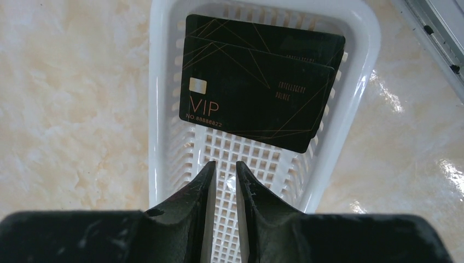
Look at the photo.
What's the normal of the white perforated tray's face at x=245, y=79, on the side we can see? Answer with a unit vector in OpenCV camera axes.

(-0.25, 0.42, -0.87)

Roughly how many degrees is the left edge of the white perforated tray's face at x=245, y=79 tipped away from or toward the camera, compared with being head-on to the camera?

Away from the camera by 12 deg

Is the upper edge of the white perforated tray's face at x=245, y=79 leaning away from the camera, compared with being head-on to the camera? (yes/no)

No

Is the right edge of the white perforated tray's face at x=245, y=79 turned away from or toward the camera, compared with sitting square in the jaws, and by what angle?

Toward the camera by 15 deg

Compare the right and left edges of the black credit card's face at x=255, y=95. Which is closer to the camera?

The right edge

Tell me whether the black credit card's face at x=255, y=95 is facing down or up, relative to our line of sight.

Down

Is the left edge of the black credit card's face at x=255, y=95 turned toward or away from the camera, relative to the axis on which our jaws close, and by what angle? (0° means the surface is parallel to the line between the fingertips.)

Away from the camera by 15 deg

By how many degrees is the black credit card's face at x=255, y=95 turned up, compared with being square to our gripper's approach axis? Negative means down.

23

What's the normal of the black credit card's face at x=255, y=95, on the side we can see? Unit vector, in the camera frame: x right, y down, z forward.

(-0.25, 0.43, -0.87)

